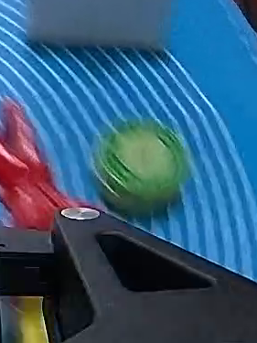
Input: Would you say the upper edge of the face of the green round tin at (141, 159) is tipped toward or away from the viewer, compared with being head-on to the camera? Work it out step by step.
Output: Normal (right, down, forward): x=0.27, y=-0.58, z=-0.77
Result: away
